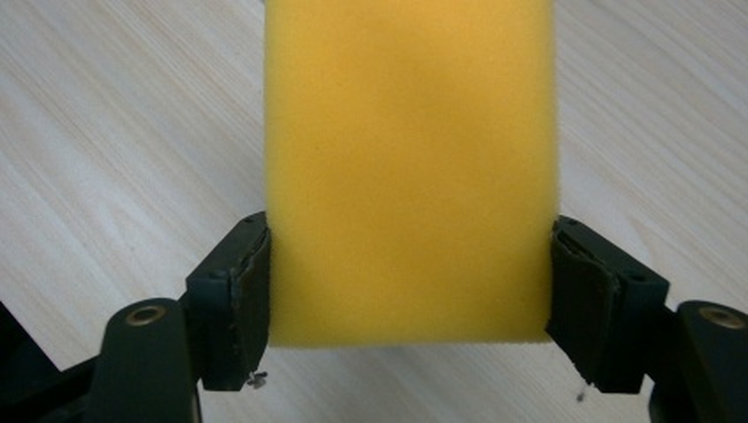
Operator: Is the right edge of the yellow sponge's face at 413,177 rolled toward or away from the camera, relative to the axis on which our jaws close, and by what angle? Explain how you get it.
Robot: Normal (right, down, forward): (-0.02, 0.03, -1.00)
Line between the fingertips: (1.00, 0.01, 0.01)
Result: 1° toward
